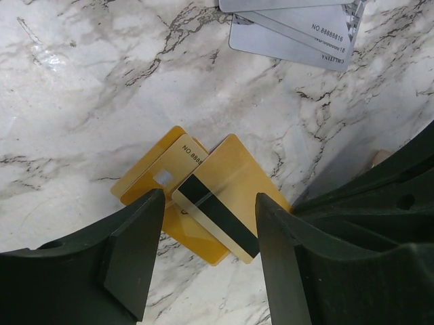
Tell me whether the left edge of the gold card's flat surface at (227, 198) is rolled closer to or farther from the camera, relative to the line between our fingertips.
closer to the camera
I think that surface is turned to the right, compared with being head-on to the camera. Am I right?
yes
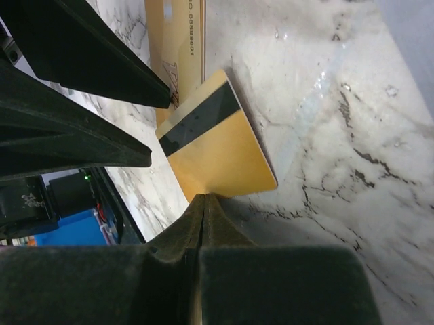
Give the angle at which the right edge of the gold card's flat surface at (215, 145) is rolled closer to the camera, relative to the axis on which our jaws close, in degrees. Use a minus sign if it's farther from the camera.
49
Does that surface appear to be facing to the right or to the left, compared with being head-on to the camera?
to the left
